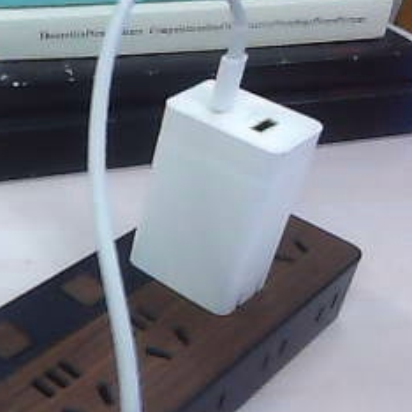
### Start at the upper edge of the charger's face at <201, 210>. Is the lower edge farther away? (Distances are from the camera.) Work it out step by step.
Normal (right, down, forward): x=-0.55, y=0.31, z=-0.78
Result: yes

